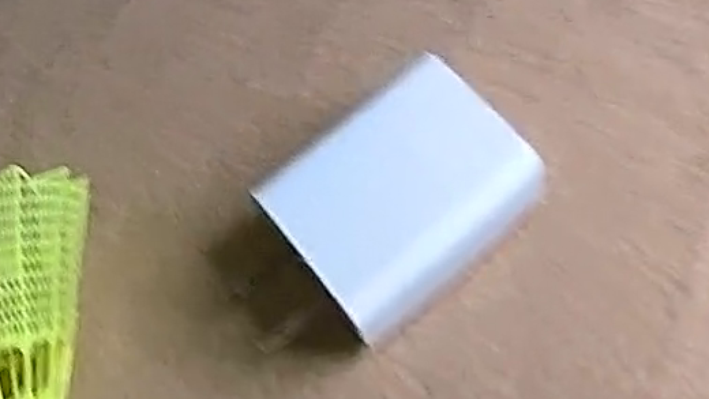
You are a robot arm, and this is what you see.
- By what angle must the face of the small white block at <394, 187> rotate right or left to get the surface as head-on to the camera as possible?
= turn it 4° right
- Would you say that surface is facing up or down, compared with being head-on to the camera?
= up
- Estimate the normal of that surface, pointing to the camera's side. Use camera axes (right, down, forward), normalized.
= [-0.11, -0.37, -0.92]
